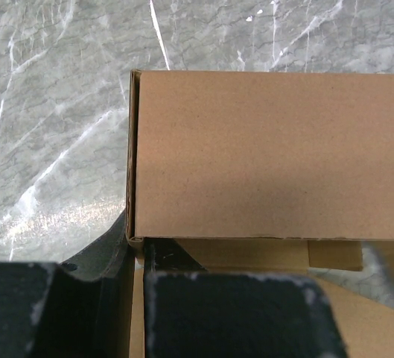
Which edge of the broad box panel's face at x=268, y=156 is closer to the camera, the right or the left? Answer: the left edge
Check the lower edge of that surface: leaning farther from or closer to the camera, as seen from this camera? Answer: closer to the camera
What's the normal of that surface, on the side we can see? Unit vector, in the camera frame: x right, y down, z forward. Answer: [0.11, -0.32, -0.94]
